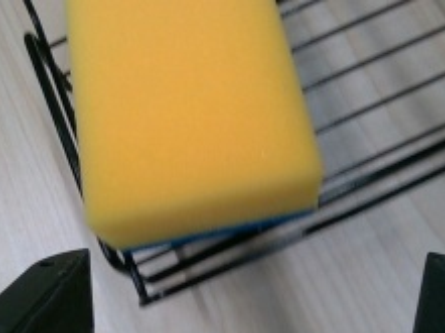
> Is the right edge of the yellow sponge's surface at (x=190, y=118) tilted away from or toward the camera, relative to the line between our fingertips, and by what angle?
7 deg toward.
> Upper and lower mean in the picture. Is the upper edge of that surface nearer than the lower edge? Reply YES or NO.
NO
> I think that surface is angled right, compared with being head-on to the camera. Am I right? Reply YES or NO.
NO
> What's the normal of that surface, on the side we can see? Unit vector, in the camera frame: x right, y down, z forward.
x=-0.09, y=-0.40, z=-0.91
